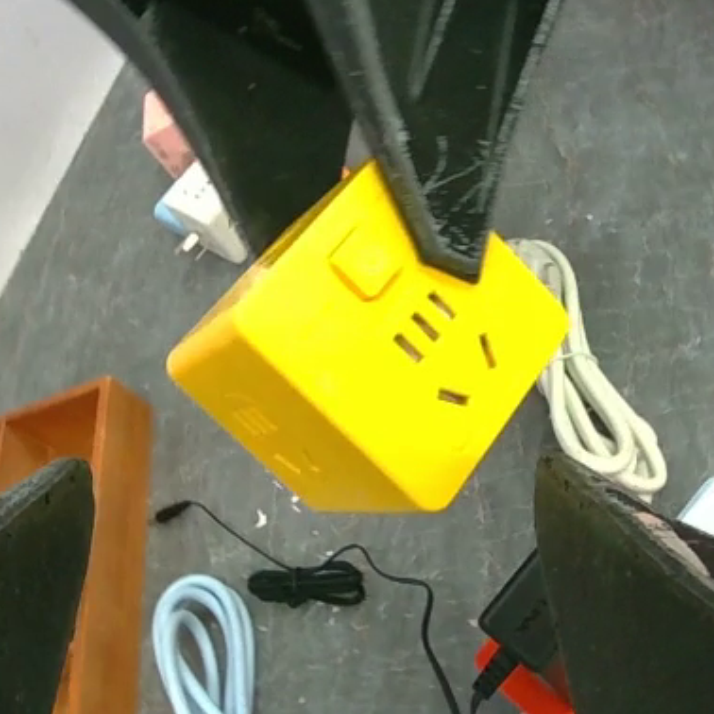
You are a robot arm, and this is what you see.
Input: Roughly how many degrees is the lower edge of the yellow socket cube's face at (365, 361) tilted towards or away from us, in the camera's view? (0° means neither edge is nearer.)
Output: 7° towards us.
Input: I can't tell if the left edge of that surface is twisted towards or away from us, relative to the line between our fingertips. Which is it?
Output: Towards us.
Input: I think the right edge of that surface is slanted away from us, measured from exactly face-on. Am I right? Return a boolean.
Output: True
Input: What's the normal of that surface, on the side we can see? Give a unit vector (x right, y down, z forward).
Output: (0.43, -0.11, -0.90)
